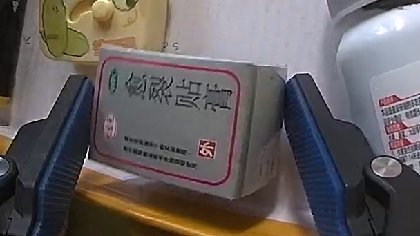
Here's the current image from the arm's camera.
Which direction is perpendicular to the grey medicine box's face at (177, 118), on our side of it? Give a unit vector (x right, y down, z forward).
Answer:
(-0.36, 0.12, -0.93)
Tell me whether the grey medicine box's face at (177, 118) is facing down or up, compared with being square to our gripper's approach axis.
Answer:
Up.
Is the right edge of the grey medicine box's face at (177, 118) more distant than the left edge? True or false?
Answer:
False.
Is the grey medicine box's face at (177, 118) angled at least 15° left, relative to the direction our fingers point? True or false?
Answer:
True.
